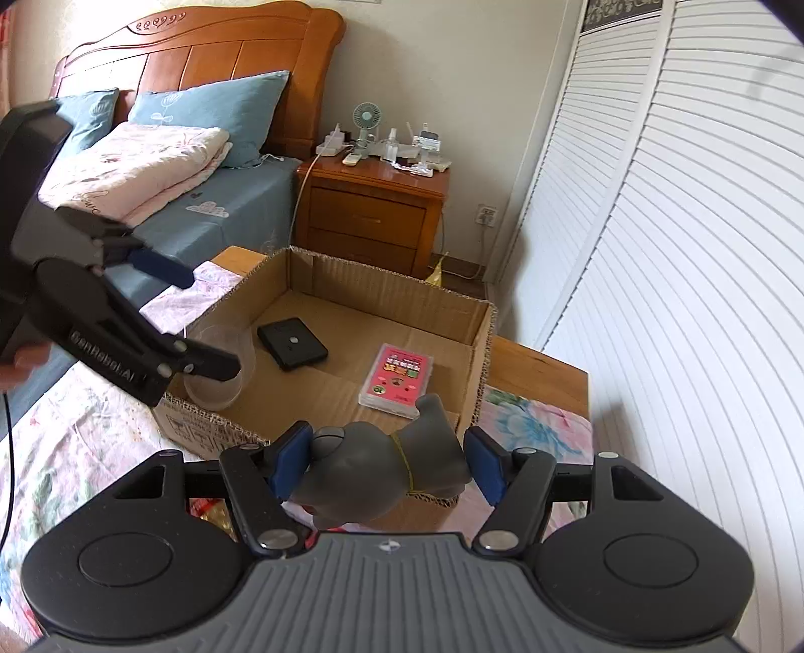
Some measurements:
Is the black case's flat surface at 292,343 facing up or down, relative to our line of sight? Up.
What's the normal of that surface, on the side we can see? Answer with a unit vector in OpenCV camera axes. x=0.23, y=-0.77, z=-0.60
